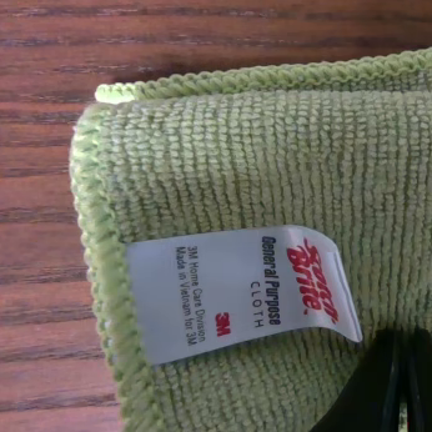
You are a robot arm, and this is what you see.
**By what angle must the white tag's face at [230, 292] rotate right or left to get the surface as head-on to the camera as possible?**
Turn it right by 13°

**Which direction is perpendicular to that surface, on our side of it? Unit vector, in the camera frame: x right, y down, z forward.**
[-0.26, 0.04, -0.97]

